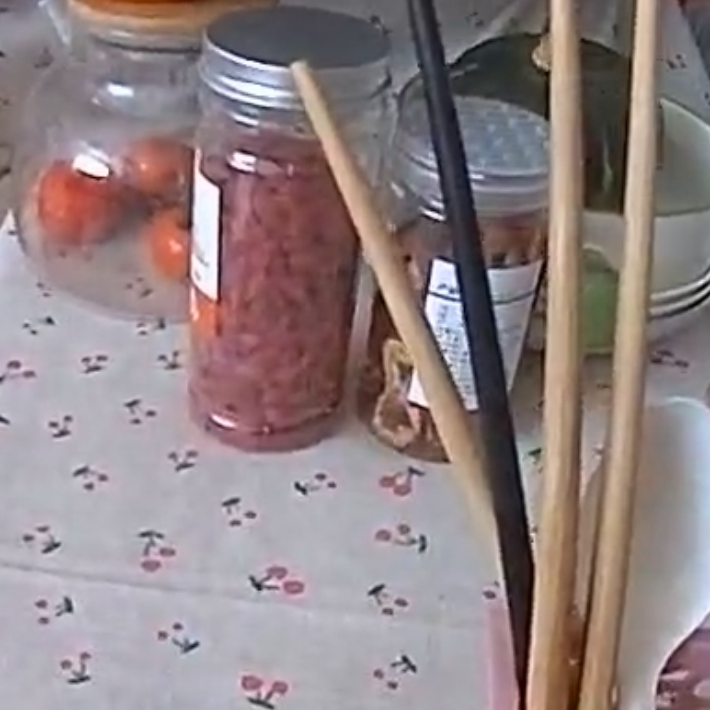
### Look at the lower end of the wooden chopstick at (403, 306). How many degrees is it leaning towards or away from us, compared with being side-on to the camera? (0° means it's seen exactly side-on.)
Away by 7°.

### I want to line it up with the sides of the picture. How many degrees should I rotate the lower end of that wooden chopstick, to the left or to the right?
Turn it left by 23°.

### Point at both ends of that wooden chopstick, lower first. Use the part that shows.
(503, 554) and (298, 61)

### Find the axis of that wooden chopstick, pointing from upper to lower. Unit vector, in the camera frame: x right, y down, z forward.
(0.38, 0.91, 0.14)

